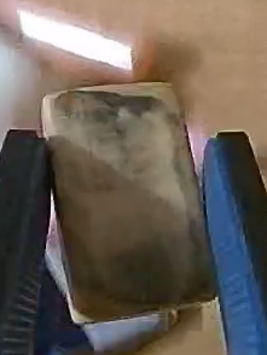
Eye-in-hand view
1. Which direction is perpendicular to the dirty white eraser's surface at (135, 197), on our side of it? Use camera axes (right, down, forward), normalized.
x=0.08, y=-0.24, z=-0.97
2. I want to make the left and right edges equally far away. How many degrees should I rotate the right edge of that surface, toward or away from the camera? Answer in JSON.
{"turn": "toward", "degrees": 5}
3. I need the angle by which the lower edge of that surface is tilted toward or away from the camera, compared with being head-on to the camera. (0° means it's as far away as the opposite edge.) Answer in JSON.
{"direction": "toward", "degrees": 13}
